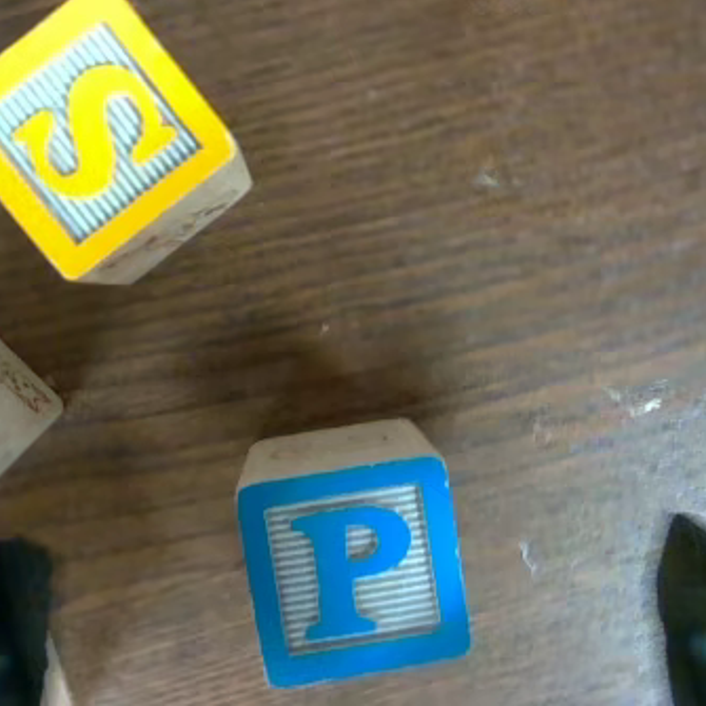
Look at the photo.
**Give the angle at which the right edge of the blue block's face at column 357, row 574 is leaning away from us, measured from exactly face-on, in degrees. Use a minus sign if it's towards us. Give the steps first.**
Normal (right, down, forward): x=0.06, y=0.06, z=-1.00
Result: 4

